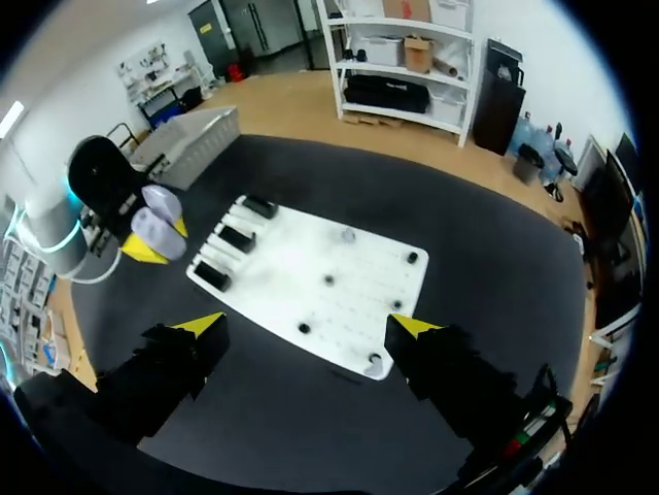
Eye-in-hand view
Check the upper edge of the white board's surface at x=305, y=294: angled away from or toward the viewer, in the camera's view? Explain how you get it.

Normal (right, down, forward): (-0.10, -0.49, -0.87)
Result: away from the viewer

